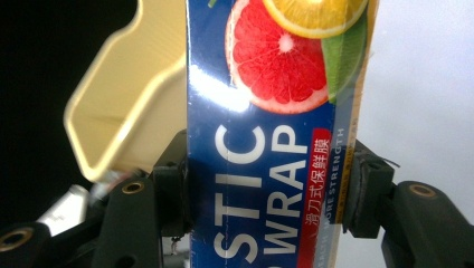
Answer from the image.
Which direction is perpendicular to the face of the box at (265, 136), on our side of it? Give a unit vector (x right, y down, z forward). [-0.13, 0.22, -0.97]
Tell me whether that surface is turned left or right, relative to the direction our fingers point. left
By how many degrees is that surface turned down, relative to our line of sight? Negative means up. 13
